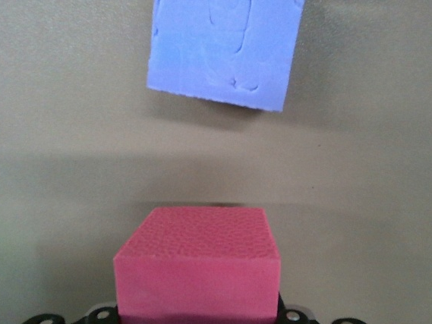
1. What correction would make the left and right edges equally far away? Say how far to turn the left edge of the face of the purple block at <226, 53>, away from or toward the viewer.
turn it toward the viewer by 2 deg
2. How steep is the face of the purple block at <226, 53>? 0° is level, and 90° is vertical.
2 deg
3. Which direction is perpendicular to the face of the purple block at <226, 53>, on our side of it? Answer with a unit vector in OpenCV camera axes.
[-0.07, 0.24, -0.97]
